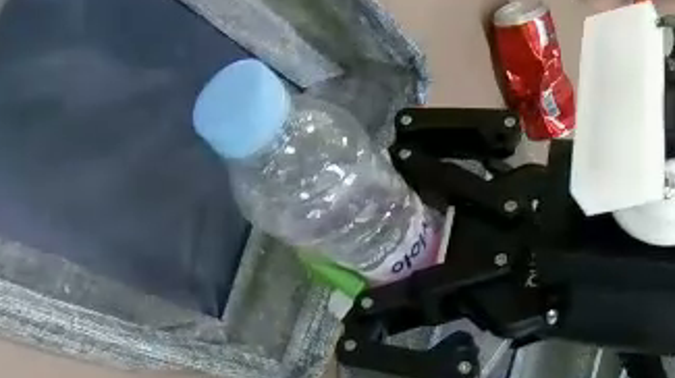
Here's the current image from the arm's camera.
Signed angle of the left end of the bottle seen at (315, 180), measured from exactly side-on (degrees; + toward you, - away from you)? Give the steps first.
Ends: left (205, 87); right (426, 273)
Axis, right to left (right, down, forward): [-0.62, -0.53, -0.57]
Result: 35
